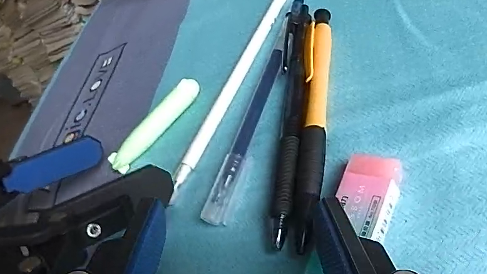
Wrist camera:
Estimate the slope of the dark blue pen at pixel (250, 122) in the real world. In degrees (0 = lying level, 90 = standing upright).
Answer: 2 degrees
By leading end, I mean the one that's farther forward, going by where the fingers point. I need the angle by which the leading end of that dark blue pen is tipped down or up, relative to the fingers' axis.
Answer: 42 degrees up
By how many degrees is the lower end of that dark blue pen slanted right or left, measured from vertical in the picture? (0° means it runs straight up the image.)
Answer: 22 degrees left
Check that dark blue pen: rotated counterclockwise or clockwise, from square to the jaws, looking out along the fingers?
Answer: Clockwise
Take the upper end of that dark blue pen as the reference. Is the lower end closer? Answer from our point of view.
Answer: Yes
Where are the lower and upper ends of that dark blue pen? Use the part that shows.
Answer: (208, 222) and (290, 22)
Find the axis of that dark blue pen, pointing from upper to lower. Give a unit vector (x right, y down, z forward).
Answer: x=-0.34, y=0.82, z=-0.46
